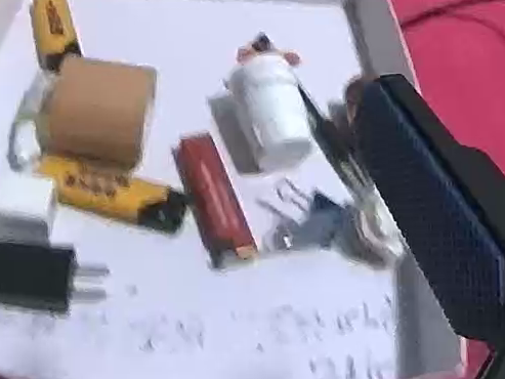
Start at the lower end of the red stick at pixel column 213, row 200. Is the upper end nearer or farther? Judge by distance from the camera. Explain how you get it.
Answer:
Ends: upper column 188, row 135; lower column 237, row 265
Axis, lower to upper (right, down, forward): x=-0.36, y=-0.80, z=0.48
Result: farther
